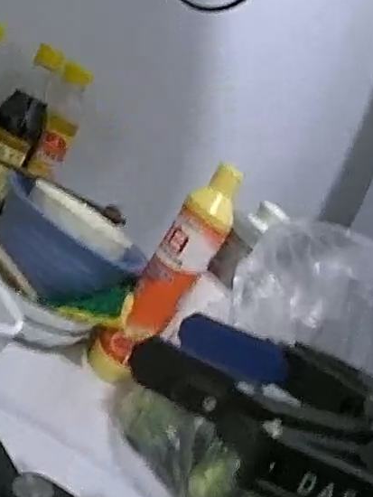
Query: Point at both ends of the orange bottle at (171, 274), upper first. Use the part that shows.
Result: (234, 168) and (98, 374)
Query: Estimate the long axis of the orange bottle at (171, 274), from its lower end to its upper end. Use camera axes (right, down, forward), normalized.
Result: (0.57, -0.81, -0.13)
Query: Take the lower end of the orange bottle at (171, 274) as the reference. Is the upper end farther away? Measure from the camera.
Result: no
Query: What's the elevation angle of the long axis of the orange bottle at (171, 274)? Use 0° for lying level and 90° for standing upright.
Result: 87°
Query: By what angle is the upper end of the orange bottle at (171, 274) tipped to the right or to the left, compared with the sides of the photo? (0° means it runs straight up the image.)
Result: right by 33°
